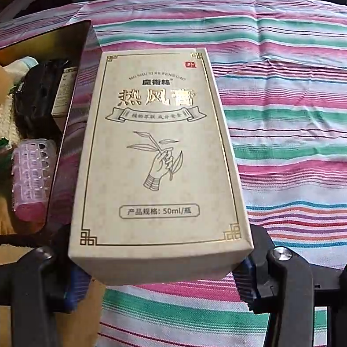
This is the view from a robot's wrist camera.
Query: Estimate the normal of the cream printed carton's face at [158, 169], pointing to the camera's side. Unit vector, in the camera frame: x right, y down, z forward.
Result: [0.03, -0.50, -0.86]
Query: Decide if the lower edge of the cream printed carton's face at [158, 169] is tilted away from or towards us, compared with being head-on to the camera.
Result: towards us
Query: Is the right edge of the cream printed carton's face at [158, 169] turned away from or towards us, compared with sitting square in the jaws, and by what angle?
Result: 1 degree towards us
